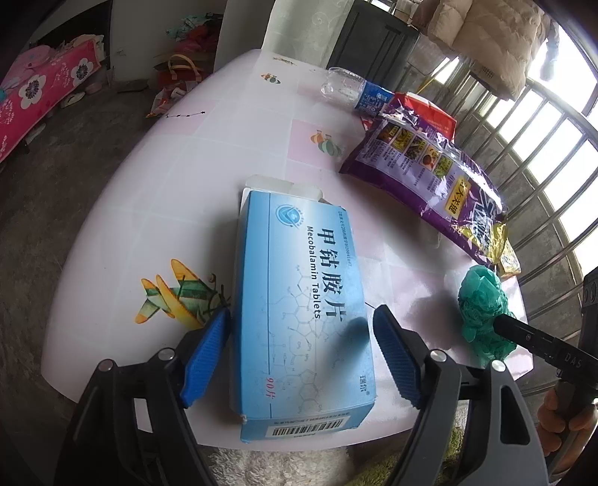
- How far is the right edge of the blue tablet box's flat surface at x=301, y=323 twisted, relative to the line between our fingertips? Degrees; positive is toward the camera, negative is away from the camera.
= -17
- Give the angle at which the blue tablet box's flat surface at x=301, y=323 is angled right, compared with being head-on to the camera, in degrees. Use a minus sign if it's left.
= 19
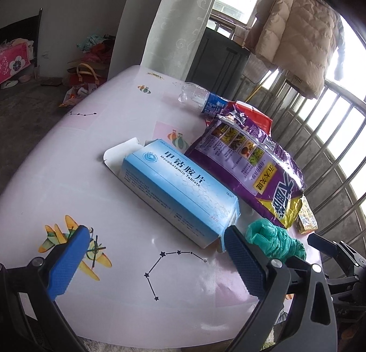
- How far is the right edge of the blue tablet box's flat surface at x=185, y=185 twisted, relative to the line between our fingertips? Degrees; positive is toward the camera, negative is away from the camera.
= -15
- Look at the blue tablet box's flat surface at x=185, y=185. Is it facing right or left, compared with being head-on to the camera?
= Right.
